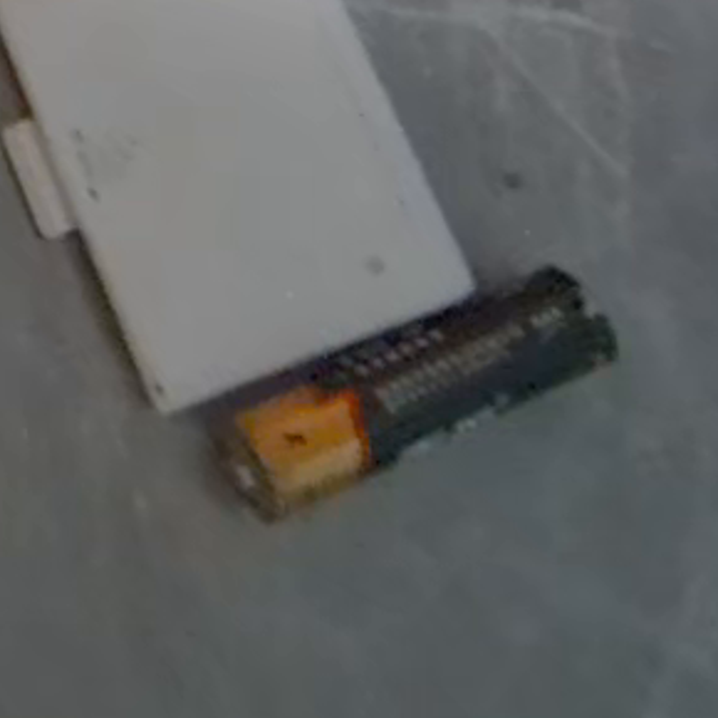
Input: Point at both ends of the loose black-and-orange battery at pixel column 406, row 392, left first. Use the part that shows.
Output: column 226, row 476 and column 596, row 303
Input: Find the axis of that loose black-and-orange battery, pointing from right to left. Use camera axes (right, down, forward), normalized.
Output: [-0.80, 0.43, -0.43]
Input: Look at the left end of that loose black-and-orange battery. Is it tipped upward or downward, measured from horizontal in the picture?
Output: down
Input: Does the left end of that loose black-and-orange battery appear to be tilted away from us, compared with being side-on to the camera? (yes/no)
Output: no
